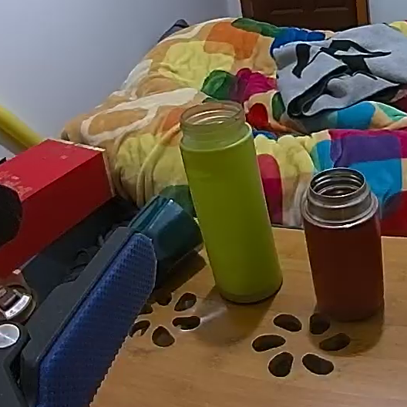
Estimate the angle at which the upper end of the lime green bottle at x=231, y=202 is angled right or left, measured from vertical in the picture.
12 degrees left

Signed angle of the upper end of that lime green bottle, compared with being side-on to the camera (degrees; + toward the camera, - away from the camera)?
31

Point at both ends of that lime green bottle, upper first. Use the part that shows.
x=212, y=101 and x=254, y=302

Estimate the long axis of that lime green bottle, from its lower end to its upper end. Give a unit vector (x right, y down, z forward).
x=-0.19, y=-0.85, z=-0.49

